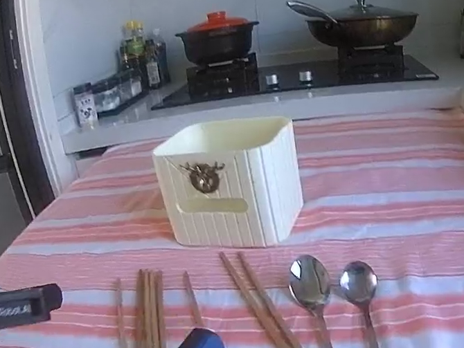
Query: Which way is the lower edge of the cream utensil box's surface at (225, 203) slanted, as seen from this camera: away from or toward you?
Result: Away from me.
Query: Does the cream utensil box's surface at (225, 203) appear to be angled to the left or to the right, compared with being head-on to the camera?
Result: To the left.
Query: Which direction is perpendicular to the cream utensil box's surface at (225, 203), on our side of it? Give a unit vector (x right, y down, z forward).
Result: x=-0.39, y=0.42, z=-0.82
